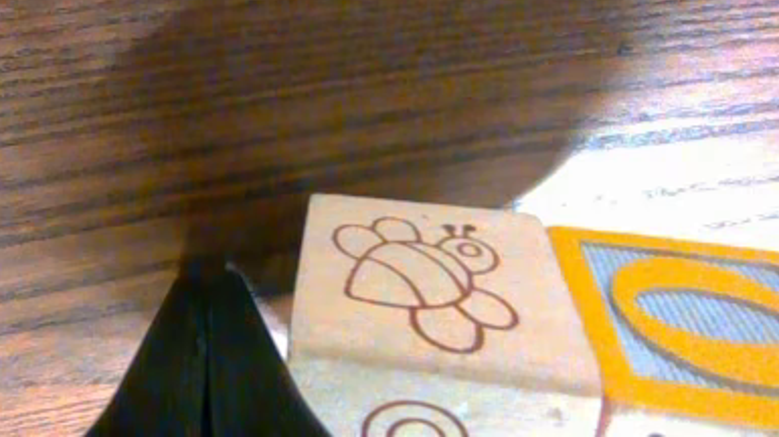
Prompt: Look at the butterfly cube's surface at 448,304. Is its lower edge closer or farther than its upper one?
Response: closer

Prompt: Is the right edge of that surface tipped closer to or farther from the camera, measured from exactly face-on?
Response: farther

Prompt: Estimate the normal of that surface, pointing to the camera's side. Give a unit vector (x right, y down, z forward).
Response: (0.14, -0.77, -0.63)

